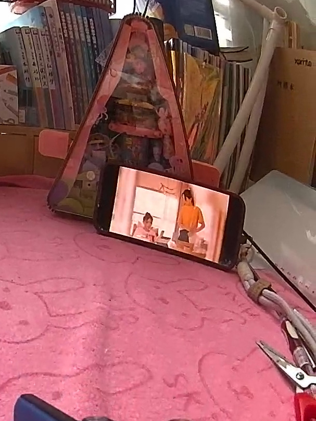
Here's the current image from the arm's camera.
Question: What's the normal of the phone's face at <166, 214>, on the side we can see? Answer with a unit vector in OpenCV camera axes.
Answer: (0.04, -0.12, -0.99)

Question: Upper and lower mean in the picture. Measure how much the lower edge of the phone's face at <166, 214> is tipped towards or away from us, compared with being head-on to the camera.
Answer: towards by 6 degrees

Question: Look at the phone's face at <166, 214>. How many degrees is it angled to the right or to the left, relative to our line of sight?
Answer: right by 4 degrees

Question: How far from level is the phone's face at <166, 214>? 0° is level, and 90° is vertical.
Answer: 71 degrees

